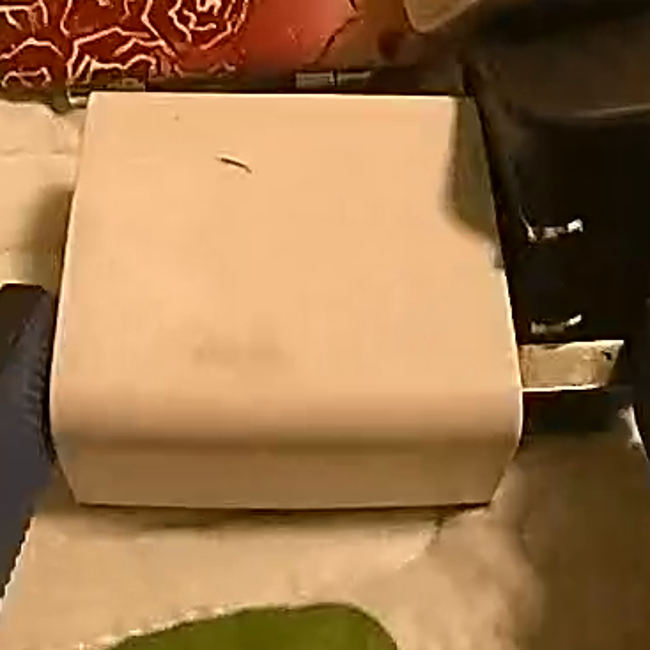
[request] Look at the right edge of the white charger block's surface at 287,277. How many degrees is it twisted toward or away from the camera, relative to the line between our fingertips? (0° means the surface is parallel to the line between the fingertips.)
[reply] away from the camera by 1°
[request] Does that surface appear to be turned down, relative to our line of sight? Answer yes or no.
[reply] no
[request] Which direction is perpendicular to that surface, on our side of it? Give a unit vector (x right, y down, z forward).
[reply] x=0.01, y=-0.47, z=-0.88
